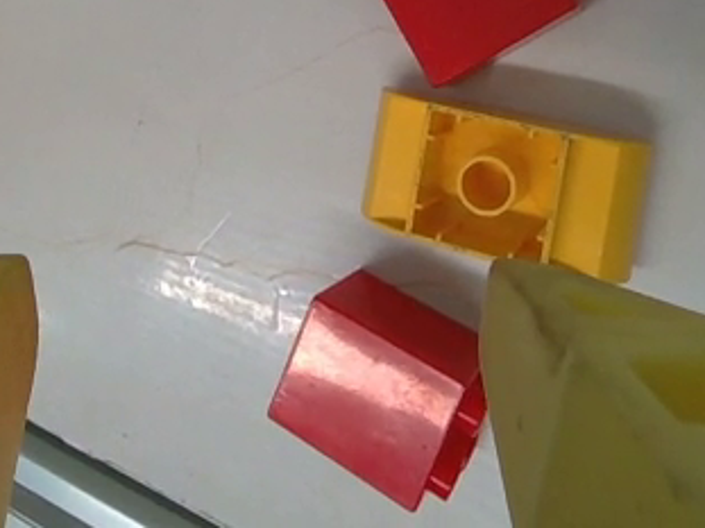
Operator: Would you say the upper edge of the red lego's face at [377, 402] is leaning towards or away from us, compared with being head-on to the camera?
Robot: towards us
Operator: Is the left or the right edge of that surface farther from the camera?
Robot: the left edge
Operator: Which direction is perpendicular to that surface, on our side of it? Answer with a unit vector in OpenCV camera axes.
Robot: x=-0.34, y=0.19, z=-0.92
